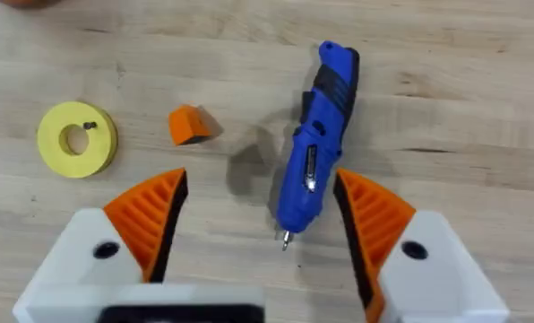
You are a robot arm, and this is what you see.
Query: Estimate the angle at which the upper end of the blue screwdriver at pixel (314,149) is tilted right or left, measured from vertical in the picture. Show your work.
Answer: Ends: upper (347,44); lower (284,250)
Result: 17° right
